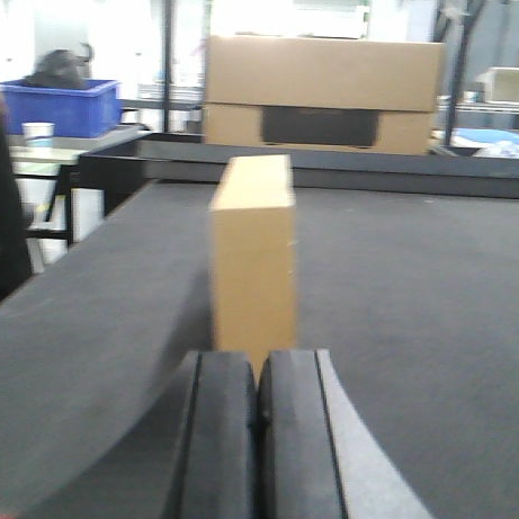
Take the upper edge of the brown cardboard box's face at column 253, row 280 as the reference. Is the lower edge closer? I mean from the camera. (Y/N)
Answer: N
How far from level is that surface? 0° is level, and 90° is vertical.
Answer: 87°
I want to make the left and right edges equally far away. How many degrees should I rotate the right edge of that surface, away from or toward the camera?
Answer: turn it toward the camera by 5°
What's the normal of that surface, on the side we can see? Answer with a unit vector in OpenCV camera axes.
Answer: [0.09, 0.39, -0.92]
